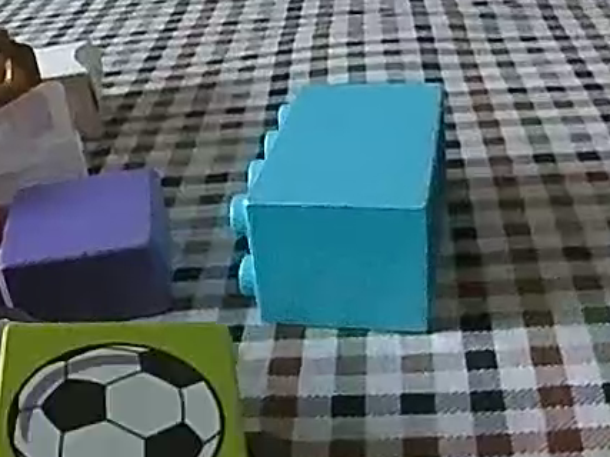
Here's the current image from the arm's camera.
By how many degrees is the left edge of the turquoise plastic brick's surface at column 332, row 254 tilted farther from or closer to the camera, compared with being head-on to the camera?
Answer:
11° farther.
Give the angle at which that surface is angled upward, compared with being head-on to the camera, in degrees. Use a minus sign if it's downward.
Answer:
-32
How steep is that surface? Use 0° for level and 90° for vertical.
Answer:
88°.
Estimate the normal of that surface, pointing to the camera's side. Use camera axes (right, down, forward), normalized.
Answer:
[-0.19, 0.50, -0.85]
